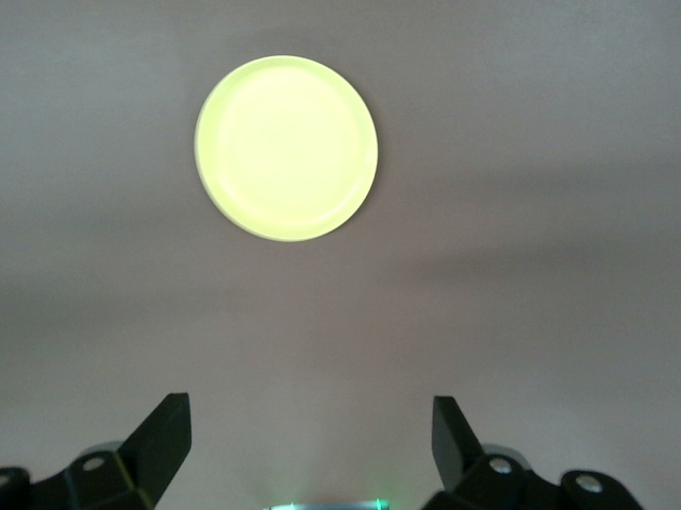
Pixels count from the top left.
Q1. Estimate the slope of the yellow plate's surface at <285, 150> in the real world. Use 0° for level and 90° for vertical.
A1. 1°

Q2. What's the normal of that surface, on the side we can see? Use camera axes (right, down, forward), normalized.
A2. [-0.02, 0.34, -0.94]

